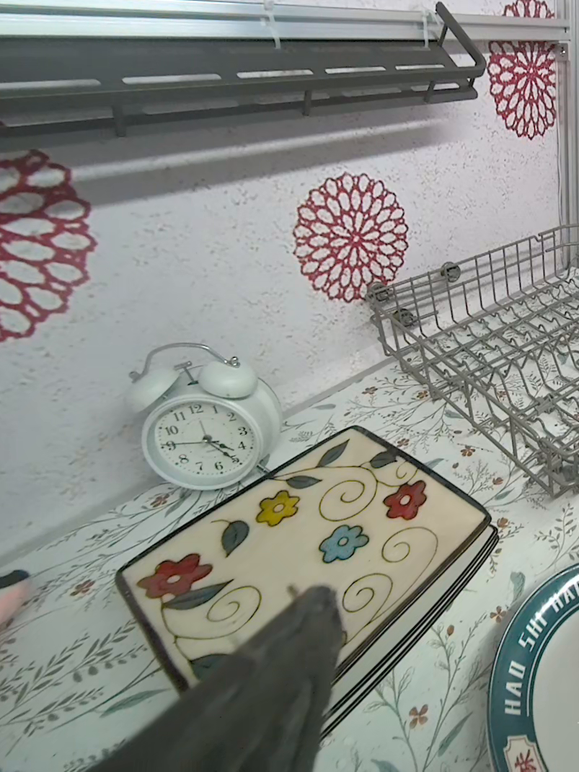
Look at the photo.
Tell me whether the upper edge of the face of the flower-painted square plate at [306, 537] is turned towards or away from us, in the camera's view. away
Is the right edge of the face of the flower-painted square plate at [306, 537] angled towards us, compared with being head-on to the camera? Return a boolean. true
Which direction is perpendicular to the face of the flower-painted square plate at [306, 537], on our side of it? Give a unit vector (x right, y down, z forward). (-0.27, -0.82, -0.50)
